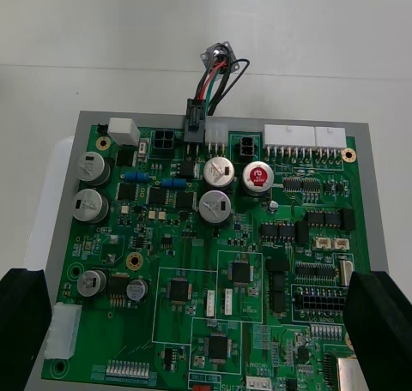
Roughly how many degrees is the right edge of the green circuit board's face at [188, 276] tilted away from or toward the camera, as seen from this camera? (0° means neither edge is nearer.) 4° toward the camera
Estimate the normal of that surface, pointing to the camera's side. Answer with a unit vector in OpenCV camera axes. (-0.03, -0.17, -0.98)
